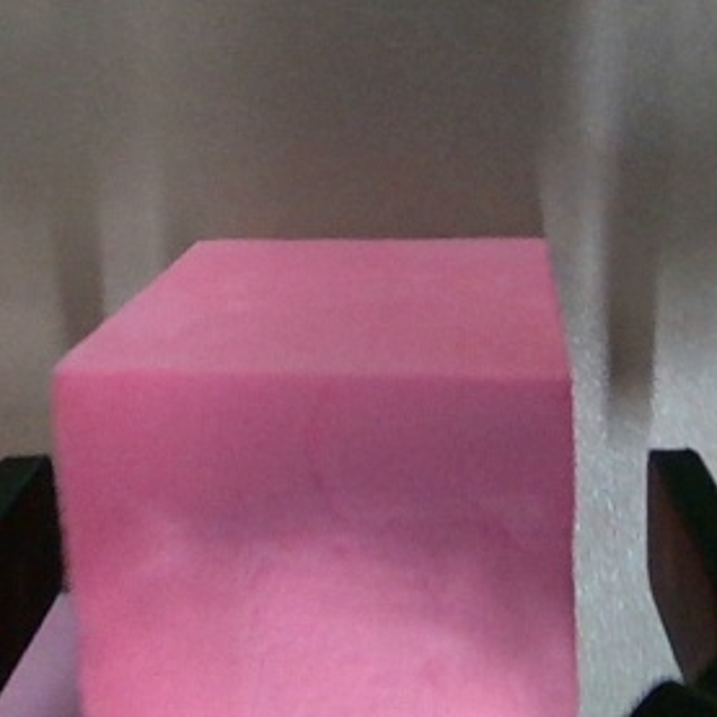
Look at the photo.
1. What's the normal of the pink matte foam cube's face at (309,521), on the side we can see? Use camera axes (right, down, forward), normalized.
(-0.13, 0.35, -0.93)
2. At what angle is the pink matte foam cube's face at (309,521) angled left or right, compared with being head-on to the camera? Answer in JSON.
{"direction": "left", "degrees": 11}
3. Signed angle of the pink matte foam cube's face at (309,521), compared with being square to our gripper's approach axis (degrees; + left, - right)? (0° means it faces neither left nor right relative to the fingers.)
4
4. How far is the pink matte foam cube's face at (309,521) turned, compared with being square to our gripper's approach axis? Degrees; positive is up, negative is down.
0
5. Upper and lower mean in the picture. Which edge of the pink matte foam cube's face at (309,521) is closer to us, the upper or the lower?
The upper edge.
